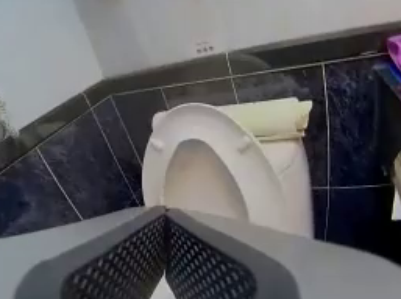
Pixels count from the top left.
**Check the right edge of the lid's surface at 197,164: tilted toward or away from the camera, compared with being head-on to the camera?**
Toward.

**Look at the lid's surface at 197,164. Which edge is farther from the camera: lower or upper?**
Lower.

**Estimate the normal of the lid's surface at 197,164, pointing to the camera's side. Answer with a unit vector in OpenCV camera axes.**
[-0.37, 0.43, -0.82]

